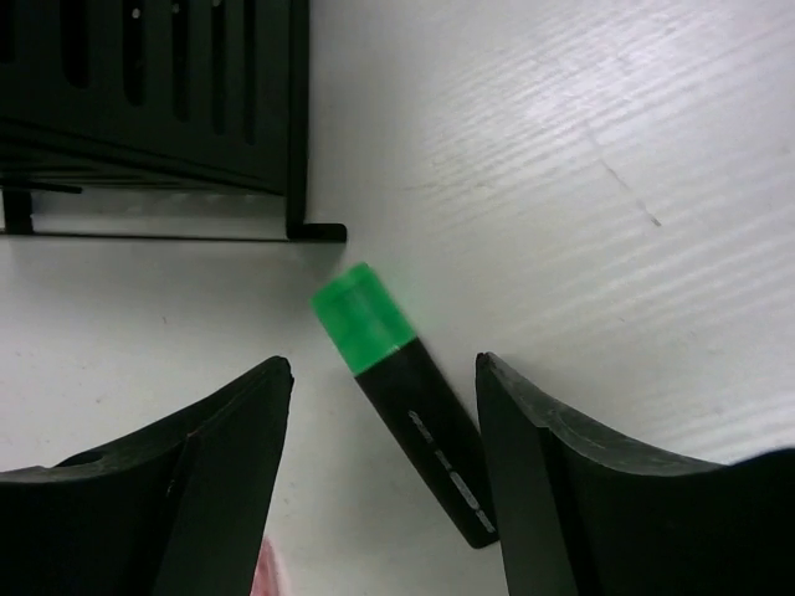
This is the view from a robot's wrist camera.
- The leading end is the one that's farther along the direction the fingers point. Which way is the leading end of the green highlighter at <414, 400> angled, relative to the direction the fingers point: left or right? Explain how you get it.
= Ends: upper <338, 275>; lower <497, 539>
Axis, lower to upper (right, down, forward): x=-0.52, y=-0.85, z=0.12
Fingers: x=0.00, y=-0.76, z=0.65
Result: left
